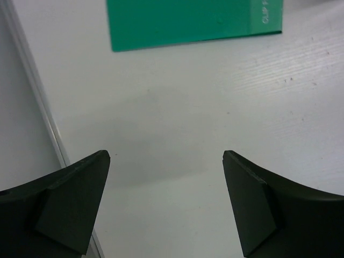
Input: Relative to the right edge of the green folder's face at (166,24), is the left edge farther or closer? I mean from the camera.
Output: Farther.
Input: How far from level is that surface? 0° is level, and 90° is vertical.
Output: 3°.
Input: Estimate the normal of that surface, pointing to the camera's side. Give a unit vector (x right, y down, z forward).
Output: x=-0.23, y=0.20, z=-0.95
